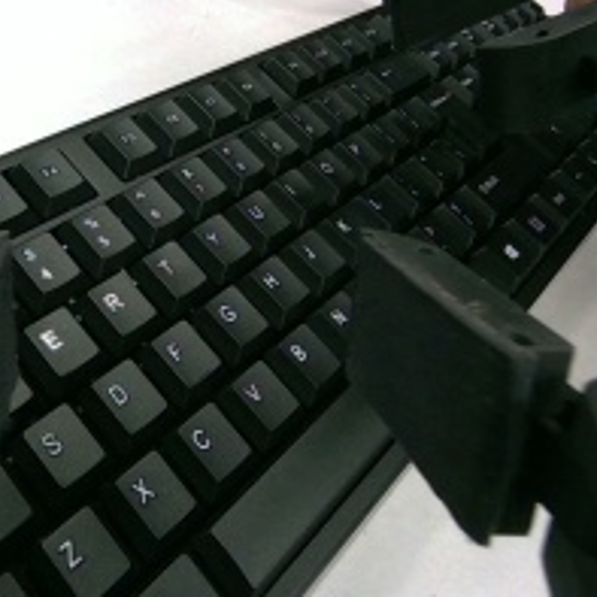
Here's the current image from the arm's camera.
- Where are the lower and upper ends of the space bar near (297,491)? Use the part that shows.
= (216,577) and (376,407)
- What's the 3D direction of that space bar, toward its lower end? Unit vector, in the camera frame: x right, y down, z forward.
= (-0.56, 0.44, -0.70)
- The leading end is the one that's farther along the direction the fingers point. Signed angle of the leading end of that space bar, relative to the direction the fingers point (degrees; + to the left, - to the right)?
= -47
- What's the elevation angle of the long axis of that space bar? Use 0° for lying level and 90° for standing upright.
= 1°.
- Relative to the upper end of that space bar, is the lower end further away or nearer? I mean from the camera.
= Nearer.
